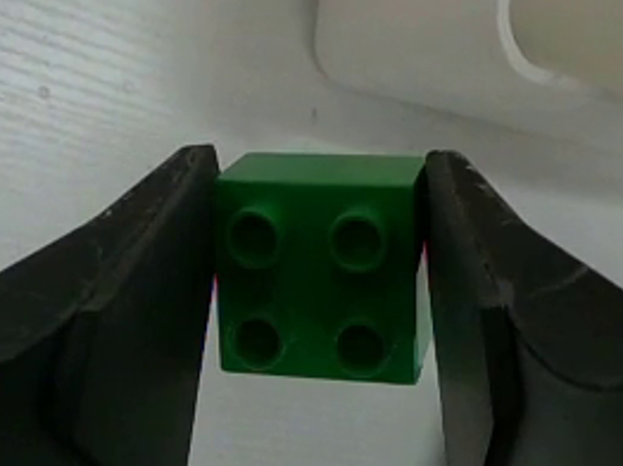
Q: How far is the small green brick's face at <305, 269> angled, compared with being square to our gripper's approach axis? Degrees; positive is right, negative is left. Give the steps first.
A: Normal (right, down, forward): (-0.22, 0.29, -0.93)
Fingers: (0.03, -0.87, 0.48)
Result: -13
